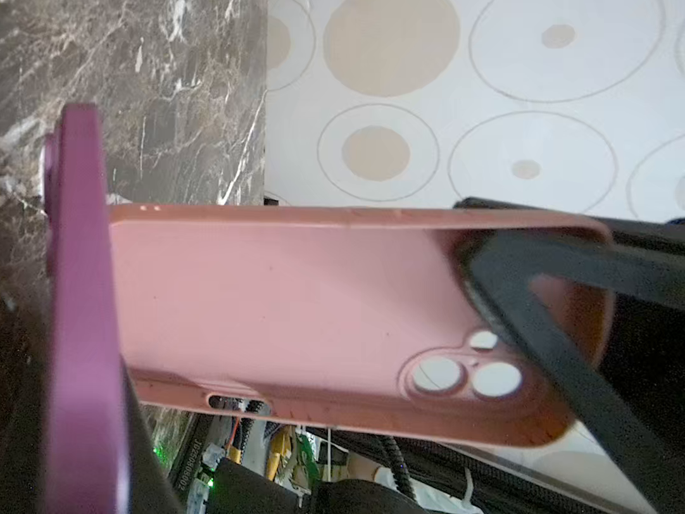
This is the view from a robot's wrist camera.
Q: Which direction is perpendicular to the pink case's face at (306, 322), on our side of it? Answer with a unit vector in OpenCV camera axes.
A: (0.33, 0.53, -0.78)
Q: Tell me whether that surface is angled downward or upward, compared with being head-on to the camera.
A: Down.
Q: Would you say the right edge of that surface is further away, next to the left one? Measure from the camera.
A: Yes.
